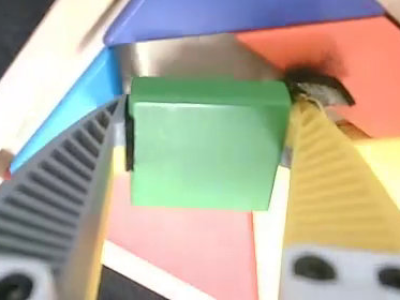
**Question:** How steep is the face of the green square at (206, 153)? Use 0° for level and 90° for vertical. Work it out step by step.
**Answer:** Normal (right, down, forward): [0.04, 0.66, -0.75]
Up: [0.03, 0.65, -0.76]
Result: 1°.

